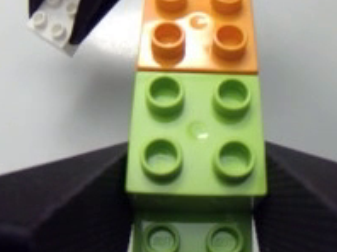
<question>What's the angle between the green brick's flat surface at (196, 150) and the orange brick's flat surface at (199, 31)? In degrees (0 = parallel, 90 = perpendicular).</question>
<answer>4 deg</answer>
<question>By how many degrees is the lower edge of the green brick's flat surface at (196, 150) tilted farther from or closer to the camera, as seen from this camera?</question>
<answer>closer by 20 deg</answer>
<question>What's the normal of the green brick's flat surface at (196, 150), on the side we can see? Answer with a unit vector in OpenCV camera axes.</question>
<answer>[-0.05, -0.41, -0.91]</answer>
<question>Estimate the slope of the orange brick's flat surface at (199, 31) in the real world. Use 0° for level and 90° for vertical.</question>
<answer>3 deg</answer>
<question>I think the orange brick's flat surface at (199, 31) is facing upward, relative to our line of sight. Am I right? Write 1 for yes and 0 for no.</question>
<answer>1</answer>
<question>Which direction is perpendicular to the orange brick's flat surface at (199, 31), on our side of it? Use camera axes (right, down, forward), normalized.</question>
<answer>[-0.07, -0.33, -0.94]</answer>
